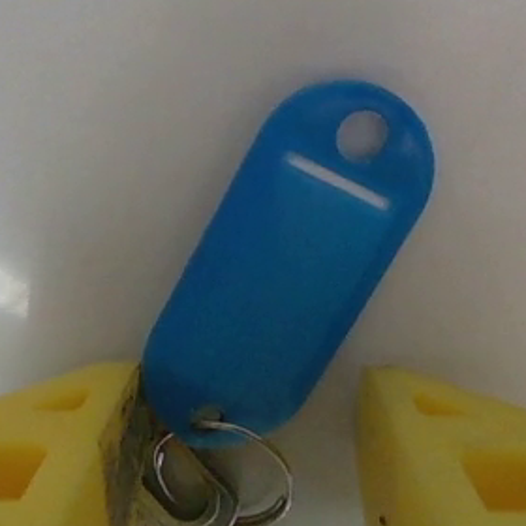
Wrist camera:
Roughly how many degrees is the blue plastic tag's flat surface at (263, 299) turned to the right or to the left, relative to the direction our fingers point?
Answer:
to the left by 2°
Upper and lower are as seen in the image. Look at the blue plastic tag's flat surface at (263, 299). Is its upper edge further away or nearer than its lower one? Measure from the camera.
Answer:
nearer
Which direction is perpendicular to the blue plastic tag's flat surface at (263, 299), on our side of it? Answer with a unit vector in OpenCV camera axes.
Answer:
[-0.02, 0.35, -0.94]
